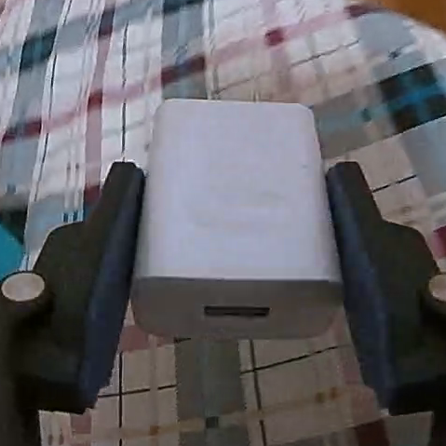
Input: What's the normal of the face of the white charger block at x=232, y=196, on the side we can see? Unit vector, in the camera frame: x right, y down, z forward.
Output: (0.02, -0.61, -0.79)
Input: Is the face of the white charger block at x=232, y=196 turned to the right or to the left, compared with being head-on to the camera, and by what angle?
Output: To the right by 2 degrees.
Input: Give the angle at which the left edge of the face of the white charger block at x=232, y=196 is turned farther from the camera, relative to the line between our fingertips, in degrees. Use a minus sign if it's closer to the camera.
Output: -1
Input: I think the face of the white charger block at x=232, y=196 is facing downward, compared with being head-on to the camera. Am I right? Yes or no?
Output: No.
